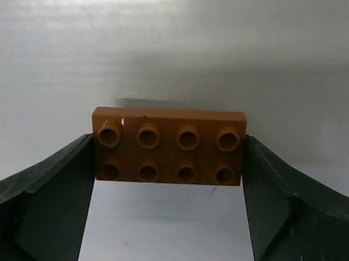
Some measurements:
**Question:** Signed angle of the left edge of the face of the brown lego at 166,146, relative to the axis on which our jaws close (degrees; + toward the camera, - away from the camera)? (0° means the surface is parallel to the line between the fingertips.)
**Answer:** 0

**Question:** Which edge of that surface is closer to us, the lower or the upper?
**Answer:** upper

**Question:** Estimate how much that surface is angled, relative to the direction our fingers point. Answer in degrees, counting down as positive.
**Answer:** -38

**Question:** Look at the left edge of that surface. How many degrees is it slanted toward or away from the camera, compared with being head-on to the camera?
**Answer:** 3° away

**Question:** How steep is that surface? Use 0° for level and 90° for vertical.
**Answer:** 6°

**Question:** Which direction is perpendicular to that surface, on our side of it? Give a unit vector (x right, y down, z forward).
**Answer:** [-0.03, 0.30, -0.95]

